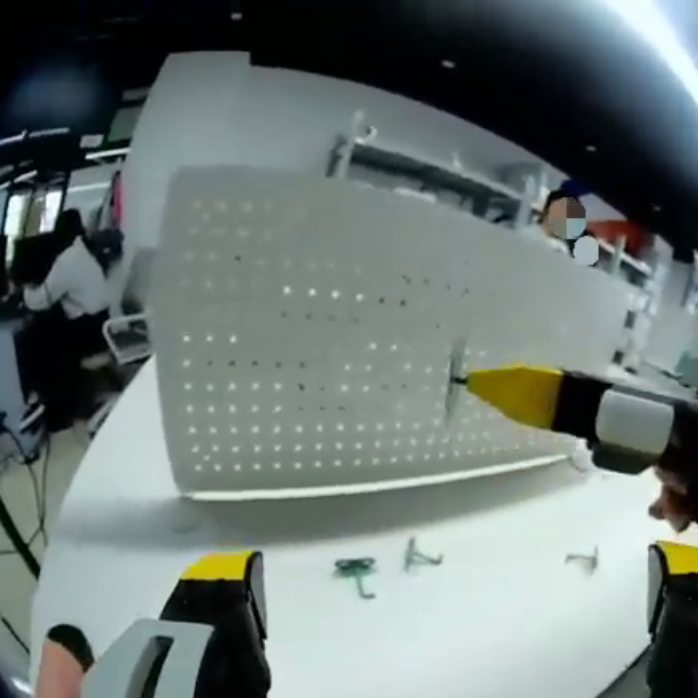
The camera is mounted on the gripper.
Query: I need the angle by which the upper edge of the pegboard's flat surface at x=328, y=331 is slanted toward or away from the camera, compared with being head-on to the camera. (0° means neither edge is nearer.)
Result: 15° toward
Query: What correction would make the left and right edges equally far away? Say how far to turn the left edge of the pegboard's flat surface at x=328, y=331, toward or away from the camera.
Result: turn it 10° away from the camera
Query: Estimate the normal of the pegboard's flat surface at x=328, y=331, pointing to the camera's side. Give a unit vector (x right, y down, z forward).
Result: [0.23, 0.31, -0.92]
